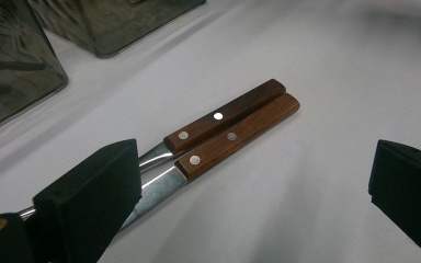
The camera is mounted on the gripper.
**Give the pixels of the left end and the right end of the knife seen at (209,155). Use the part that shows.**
(115,219) and (294,97)

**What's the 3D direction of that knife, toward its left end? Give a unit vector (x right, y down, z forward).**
x=-0.80, y=0.50, z=-0.33

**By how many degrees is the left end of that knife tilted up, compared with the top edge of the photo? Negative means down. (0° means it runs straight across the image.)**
-34

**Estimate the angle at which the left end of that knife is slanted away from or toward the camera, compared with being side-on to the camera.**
19° toward

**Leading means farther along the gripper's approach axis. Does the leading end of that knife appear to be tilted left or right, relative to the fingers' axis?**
Right

